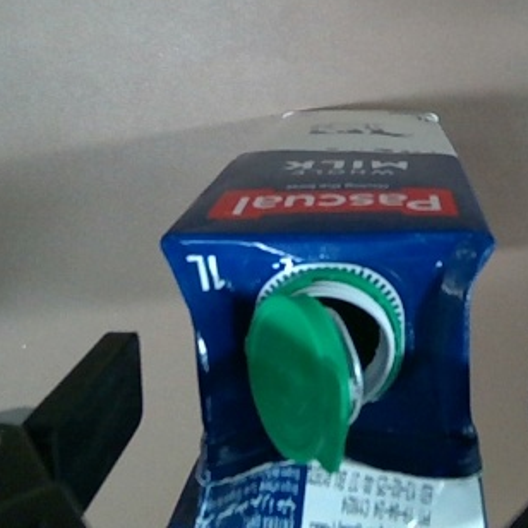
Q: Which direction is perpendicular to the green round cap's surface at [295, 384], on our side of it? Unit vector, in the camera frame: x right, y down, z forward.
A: (-0.68, 0.16, -0.71)
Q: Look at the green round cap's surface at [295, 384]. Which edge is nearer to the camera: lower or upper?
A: Upper.
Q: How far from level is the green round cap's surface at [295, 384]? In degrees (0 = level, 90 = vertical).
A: 34 degrees.
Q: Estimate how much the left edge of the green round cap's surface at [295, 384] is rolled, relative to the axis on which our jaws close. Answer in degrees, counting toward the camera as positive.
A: -33
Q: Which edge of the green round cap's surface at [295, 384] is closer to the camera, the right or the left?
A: Right.
